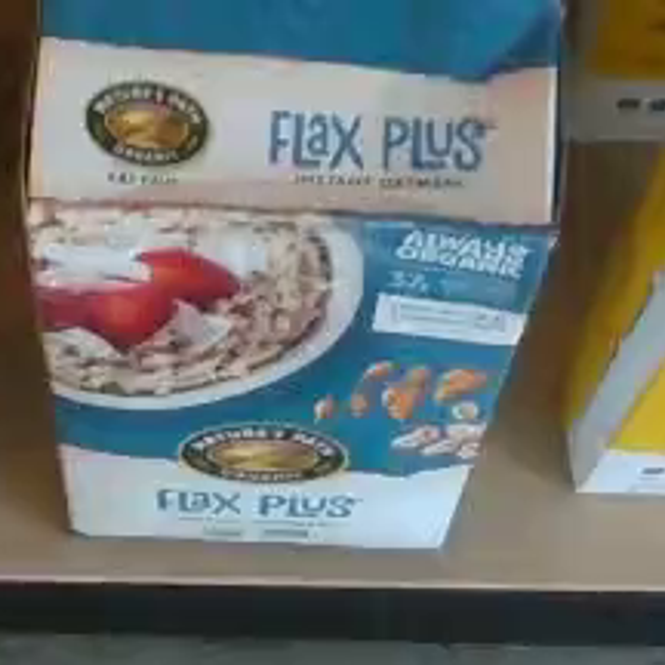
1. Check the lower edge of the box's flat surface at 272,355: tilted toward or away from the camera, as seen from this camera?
away
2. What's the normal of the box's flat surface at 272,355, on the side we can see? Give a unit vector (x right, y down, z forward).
[-0.02, 0.86, -0.52]
